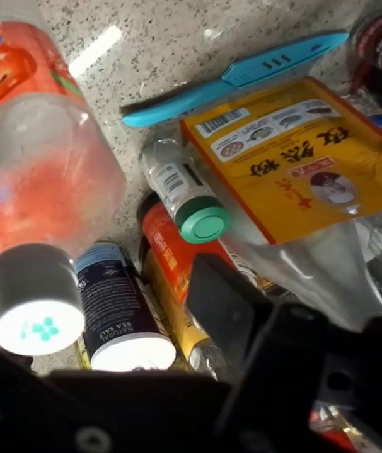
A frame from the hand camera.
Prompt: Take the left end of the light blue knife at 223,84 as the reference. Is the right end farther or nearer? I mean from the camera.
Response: farther

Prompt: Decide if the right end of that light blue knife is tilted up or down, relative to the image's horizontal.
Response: up

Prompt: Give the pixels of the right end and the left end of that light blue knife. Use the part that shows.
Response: 347,31 and 125,127

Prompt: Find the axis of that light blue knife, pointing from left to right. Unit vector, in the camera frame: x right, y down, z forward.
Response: (0.90, -0.38, 0.20)

